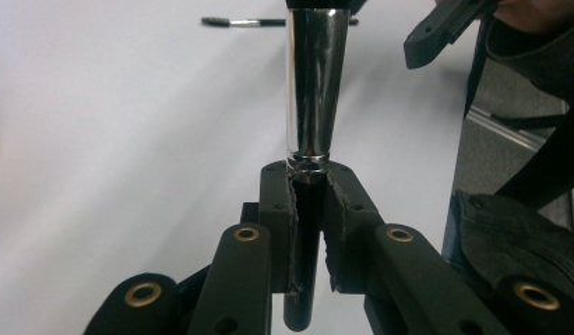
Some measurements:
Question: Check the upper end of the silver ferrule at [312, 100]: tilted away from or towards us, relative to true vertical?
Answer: away

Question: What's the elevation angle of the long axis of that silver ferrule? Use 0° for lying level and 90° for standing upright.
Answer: 61°

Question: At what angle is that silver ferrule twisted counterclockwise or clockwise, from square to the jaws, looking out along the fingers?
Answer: 2° CW

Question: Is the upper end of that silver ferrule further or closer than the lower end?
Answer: closer

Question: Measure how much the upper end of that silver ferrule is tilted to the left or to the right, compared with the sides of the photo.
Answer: 5° right

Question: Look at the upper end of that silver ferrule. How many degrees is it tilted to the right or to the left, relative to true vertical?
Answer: 18° left

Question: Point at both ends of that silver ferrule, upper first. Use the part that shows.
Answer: [320, 9] and [304, 182]

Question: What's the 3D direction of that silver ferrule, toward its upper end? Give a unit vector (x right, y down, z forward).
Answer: x=0.05, y=-0.85, z=-0.53

